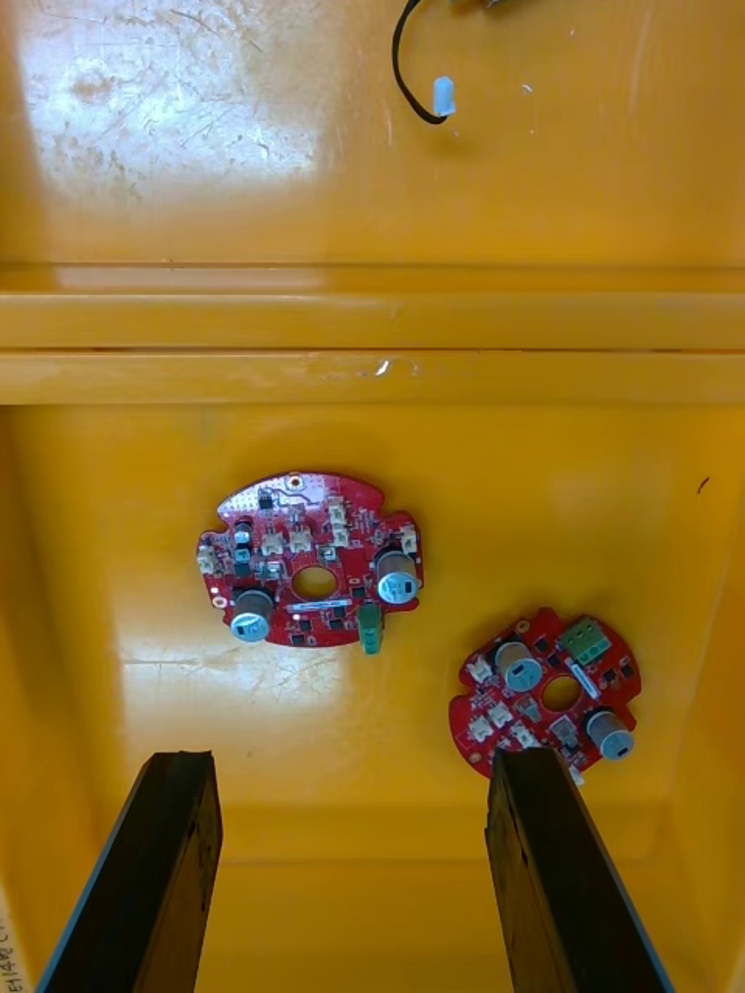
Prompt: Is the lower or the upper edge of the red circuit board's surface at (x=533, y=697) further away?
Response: lower

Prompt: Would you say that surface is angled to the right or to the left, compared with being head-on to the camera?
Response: right

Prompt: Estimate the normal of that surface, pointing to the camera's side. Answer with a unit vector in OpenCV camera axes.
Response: [0.16, 0.28, -0.95]

